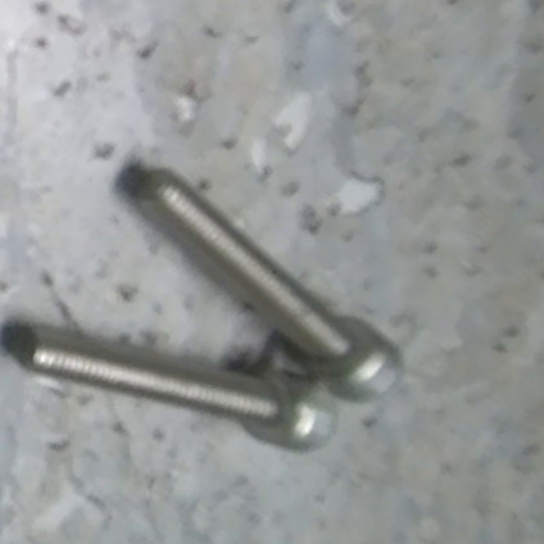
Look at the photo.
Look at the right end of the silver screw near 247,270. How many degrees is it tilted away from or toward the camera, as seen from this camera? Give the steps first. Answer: Ends: right 386,391; left 129,167
Axis, left to right (right, down, forward): [0.52, 0.53, 0.67]
Result: Away by 42 degrees.
